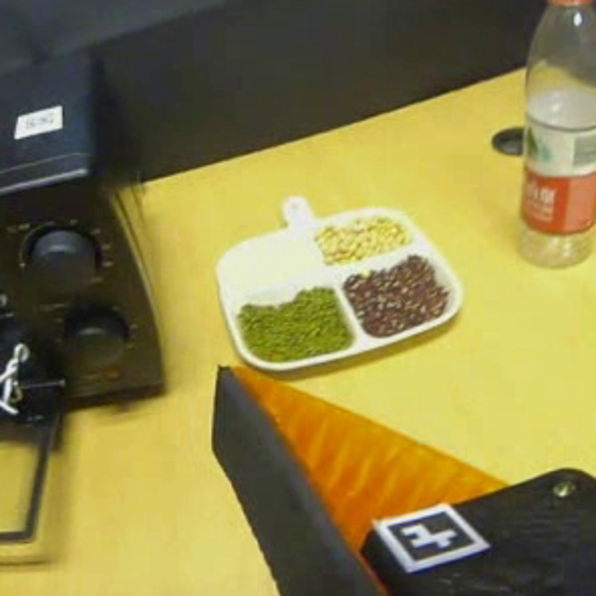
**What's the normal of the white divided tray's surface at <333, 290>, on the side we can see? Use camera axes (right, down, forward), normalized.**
x=-0.14, y=-0.71, z=-0.69

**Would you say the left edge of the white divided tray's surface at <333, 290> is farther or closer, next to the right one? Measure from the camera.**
Farther

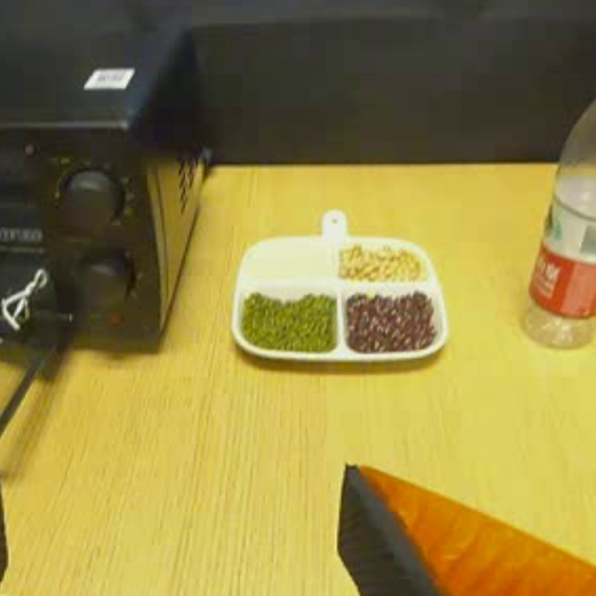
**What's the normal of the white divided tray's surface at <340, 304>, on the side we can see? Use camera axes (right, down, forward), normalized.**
x=0.00, y=-0.77, z=-0.64

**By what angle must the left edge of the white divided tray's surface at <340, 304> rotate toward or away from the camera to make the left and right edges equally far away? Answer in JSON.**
{"turn": "away", "degrees": 3}

